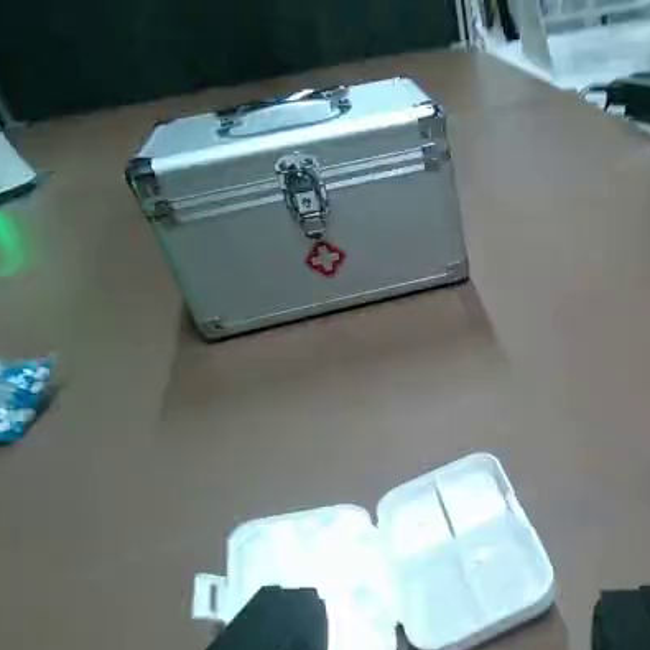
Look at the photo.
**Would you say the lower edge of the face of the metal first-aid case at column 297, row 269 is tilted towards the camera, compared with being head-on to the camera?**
No.

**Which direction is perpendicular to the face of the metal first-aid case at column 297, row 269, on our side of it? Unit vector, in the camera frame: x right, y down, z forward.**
[0.05, 0.47, -0.88]

